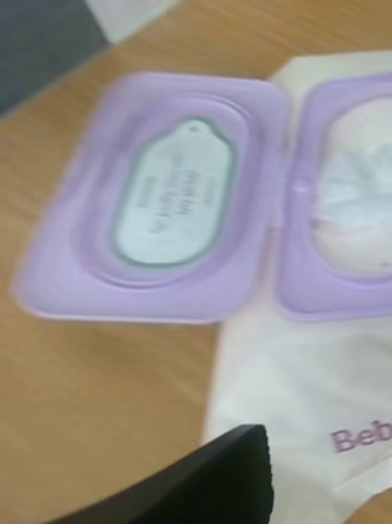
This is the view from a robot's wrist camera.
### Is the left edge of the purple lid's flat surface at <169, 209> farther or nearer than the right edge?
farther

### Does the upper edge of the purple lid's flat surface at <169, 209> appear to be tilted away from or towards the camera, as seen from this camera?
away

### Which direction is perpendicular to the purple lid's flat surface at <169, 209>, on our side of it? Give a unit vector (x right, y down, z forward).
(-0.27, -0.56, -0.78)

